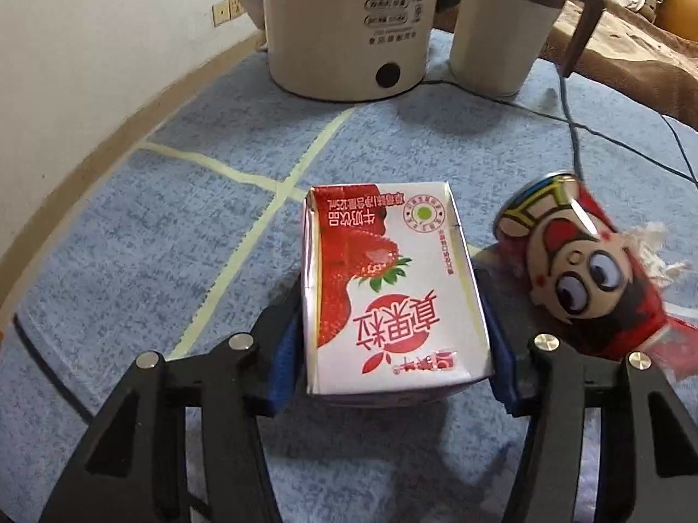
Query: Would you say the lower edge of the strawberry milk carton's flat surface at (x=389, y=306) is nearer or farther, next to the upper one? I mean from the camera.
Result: Nearer
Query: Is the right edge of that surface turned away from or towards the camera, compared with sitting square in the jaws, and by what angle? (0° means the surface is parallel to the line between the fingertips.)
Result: 2° away
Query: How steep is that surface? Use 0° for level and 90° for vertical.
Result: 4°
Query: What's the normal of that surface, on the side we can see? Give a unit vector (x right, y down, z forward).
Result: [-0.06, -0.48, -0.87]
